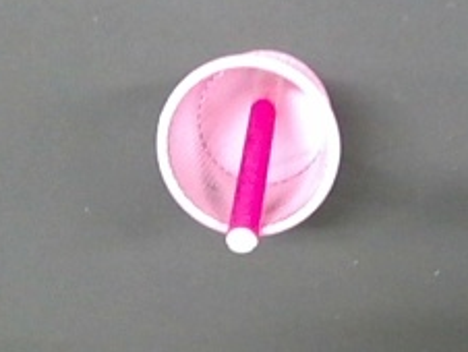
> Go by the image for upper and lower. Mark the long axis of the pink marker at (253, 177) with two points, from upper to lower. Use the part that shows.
(265, 99) and (241, 252)
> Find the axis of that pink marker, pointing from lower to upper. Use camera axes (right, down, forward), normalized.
x=0.14, y=-0.74, z=0.65
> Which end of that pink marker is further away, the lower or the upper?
upper
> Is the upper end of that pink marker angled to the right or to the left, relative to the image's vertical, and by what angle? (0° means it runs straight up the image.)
right by 9°
